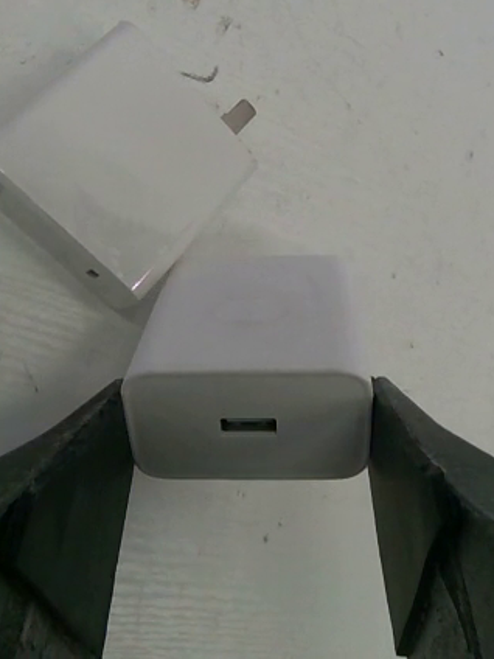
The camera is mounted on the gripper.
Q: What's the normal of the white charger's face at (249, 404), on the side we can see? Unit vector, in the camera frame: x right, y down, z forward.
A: [-0.09, 0.51, -0.86]
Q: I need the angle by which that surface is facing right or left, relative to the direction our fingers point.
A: 2° left
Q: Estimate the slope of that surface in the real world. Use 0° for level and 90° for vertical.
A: 45°
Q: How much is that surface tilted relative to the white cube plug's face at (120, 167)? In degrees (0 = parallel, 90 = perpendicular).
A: 46°
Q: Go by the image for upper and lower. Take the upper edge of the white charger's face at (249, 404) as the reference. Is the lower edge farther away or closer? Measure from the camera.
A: Farther away
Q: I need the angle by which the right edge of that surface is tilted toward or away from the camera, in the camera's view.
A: 6° toward the camera
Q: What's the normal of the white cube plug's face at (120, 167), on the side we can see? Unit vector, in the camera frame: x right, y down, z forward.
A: [0.44, -0.06, -0.89]
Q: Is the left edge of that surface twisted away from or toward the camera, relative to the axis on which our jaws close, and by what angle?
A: 29° toward the camera
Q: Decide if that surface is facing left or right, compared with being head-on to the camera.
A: Right
